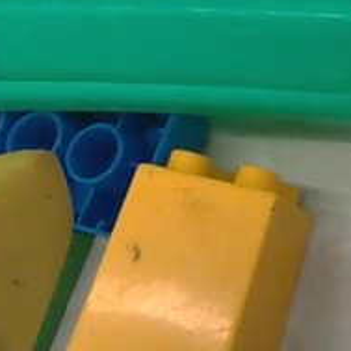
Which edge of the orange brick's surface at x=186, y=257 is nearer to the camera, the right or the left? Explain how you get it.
Normal (right, down, forward): (-0.36, -0.20, -0.91)
Result: right
